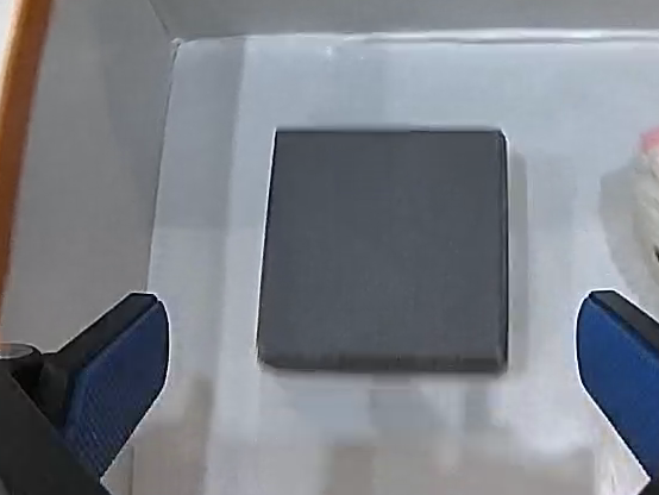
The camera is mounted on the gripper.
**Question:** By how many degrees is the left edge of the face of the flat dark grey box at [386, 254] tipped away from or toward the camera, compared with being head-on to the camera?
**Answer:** 3° away

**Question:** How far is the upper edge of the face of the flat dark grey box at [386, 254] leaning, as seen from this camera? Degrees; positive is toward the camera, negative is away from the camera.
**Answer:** -15

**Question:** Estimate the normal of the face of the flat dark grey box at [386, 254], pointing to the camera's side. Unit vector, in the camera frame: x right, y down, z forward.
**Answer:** [-0.11, -0.27, -0.96]

